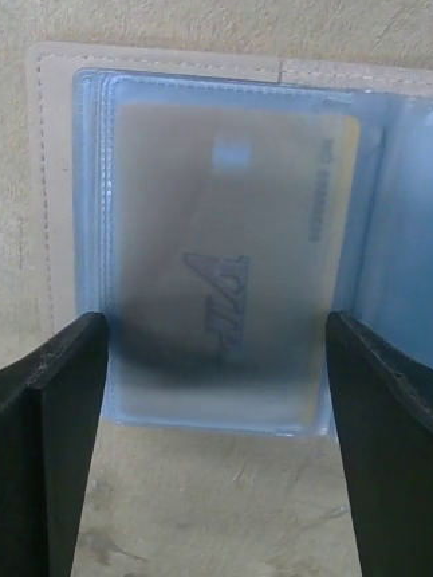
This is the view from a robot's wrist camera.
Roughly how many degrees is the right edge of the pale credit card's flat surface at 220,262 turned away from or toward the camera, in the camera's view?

3 deg toward.

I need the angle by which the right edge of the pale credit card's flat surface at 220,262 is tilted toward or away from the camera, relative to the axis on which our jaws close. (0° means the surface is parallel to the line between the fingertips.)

3 deg toward.

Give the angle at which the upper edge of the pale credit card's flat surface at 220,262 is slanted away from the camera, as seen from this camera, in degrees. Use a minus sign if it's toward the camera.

-21

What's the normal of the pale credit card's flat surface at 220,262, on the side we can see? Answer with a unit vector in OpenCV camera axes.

[-0.05, 0.40, -0.92]

